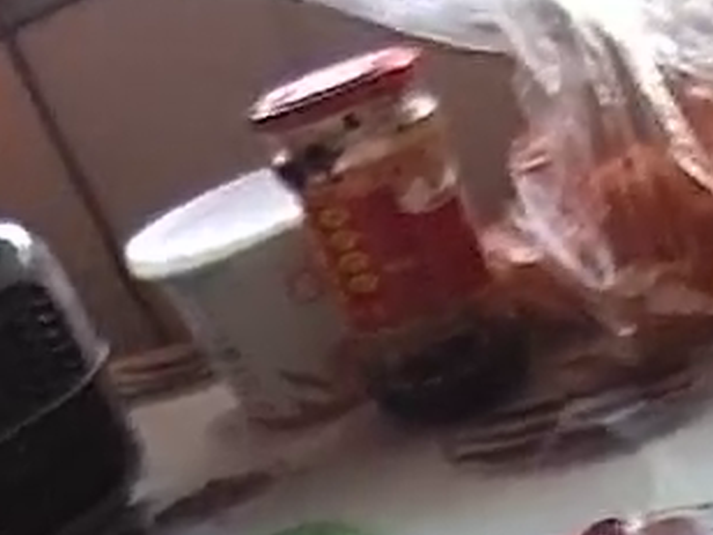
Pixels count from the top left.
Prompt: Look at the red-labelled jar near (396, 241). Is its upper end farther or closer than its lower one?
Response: Closer

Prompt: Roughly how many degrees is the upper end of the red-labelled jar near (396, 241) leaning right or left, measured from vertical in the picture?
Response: 23 degrees left

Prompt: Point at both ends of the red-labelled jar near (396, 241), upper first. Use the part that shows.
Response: (321, 69) and (469, 416)

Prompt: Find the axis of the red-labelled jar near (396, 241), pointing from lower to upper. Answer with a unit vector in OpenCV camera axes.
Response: (-0.38, -0.89, -0.26)

